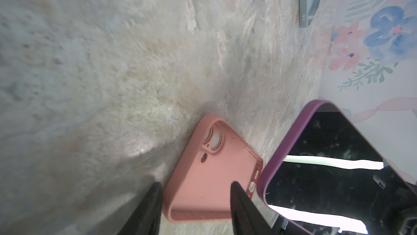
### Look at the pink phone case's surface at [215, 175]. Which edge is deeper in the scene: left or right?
the right edge

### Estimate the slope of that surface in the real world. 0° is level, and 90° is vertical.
0 degrees

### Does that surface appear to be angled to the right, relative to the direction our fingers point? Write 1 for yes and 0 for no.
1

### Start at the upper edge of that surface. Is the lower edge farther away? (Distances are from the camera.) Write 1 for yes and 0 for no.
1

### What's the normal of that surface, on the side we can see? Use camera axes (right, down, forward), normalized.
x=0.75, y=0.25, z=-0.62

